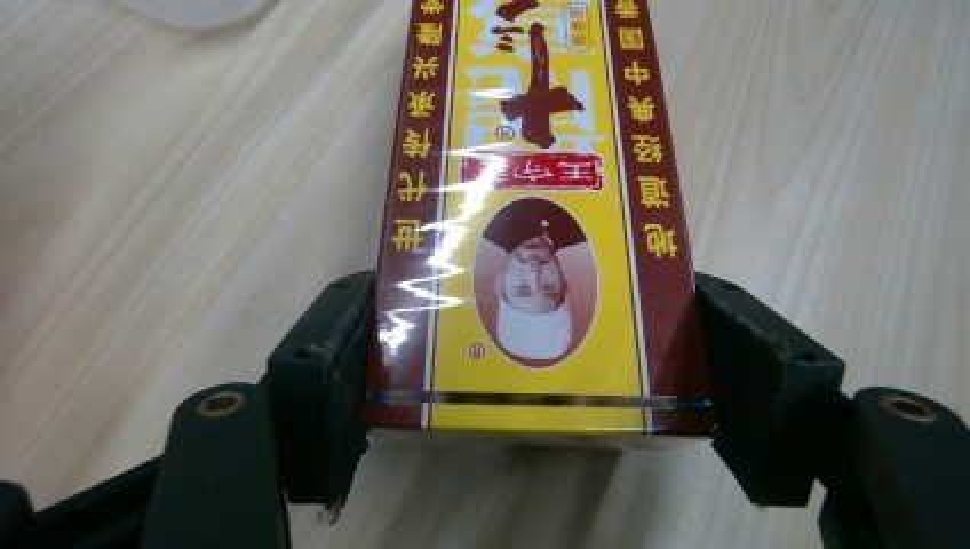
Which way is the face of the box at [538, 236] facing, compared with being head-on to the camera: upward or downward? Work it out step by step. Normal (right, down, forward): (0.00, -0.38, -0.93)
Result: Up
